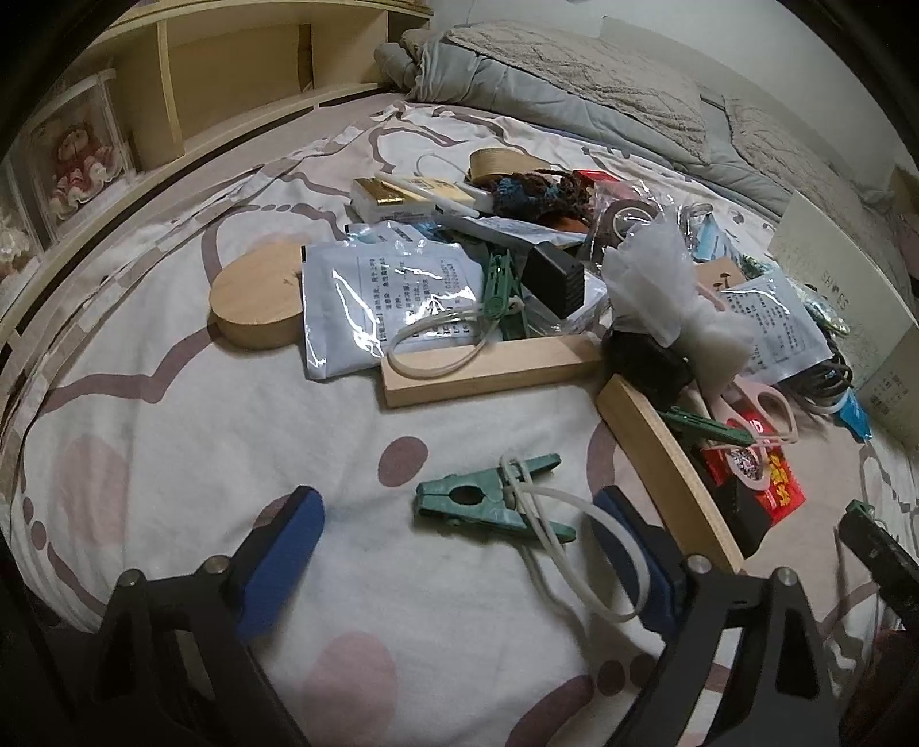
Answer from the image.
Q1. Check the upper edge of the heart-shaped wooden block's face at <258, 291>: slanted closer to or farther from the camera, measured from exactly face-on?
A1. farther

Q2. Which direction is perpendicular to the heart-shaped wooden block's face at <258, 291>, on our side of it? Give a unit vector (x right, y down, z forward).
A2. (0.18, -0.60, -0.78)

